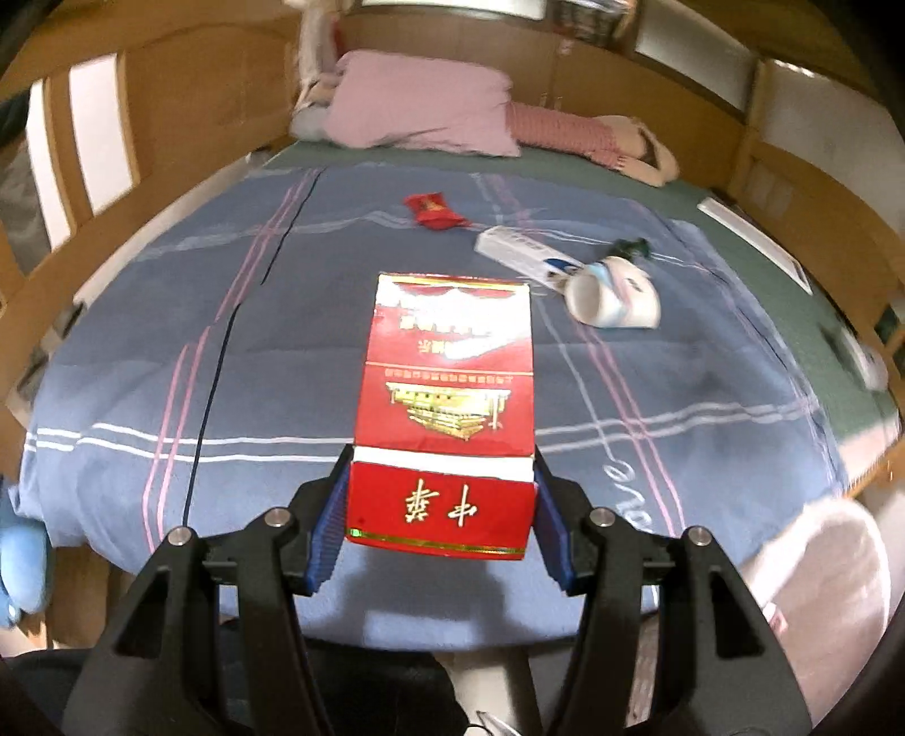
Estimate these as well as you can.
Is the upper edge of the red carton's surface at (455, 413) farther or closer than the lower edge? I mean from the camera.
Farther
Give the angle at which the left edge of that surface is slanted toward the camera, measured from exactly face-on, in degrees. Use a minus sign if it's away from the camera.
0
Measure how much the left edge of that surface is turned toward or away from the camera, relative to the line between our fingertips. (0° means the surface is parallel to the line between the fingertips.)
3° away
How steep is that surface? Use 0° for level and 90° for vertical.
25°
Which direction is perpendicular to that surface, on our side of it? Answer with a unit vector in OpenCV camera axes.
(0.00, -0.30, -0.95)
